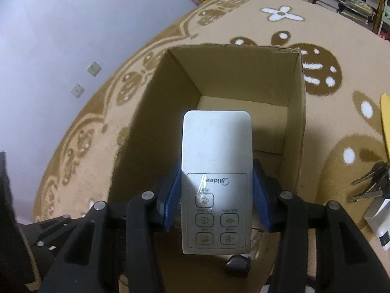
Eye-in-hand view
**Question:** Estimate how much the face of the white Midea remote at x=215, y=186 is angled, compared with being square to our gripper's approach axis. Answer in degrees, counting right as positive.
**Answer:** 0

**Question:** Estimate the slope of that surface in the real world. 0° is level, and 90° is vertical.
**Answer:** 18 degrees

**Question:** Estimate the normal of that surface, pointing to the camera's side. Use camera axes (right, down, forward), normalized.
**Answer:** (-0.12, -0.14, -0.98)

